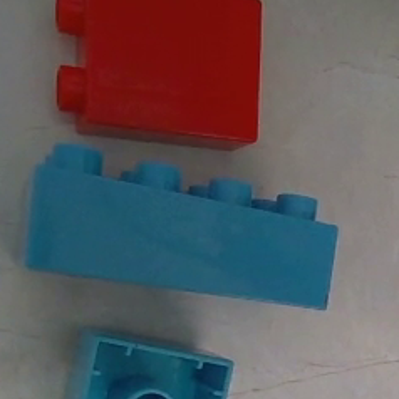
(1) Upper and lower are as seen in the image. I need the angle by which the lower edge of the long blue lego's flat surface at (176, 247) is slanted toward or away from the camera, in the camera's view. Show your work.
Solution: Normal (right, down, forward): (0.30, -0.06, -0.95)
Result: 0°
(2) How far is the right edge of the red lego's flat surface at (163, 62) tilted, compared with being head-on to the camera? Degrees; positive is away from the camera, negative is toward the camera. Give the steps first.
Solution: Normal (right, down, forward): (0.29, -0.07, -0.95)
Result: 15
